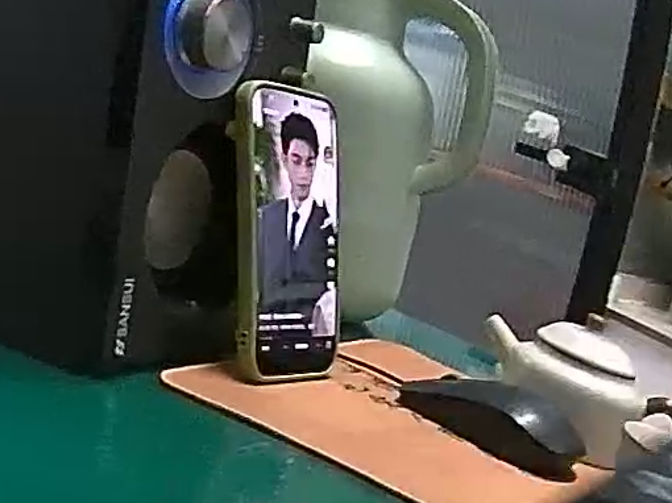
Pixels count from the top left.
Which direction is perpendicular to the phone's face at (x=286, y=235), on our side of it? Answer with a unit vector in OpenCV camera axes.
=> (0.82, 0.04, -0.57)
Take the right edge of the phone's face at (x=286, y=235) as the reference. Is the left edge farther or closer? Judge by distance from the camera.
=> closer
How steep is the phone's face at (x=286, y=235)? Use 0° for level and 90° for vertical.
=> 76 degrees
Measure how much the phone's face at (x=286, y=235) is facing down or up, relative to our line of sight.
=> 2 degrees down
